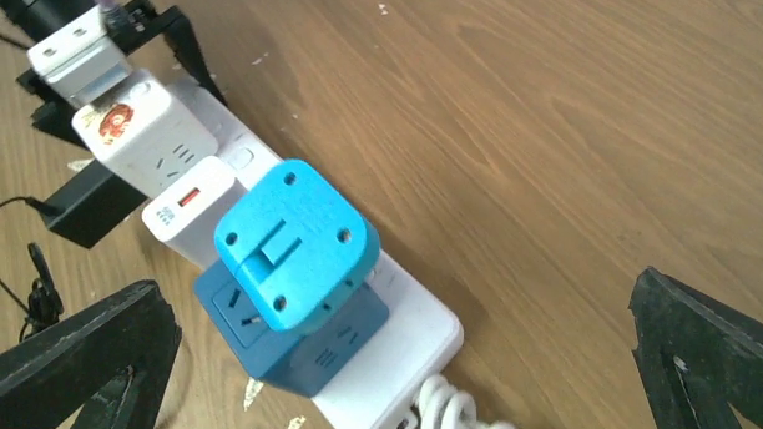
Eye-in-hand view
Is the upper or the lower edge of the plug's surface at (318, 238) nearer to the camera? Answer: lower
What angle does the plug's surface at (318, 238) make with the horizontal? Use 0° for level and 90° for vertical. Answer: 7°
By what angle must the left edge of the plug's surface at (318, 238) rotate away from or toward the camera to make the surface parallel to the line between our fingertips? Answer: turn it toward the camera by 15°
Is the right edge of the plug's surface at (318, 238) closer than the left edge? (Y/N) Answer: Y
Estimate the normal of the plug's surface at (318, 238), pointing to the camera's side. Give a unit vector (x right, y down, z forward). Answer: [-0.30, -0.35, -0.89]
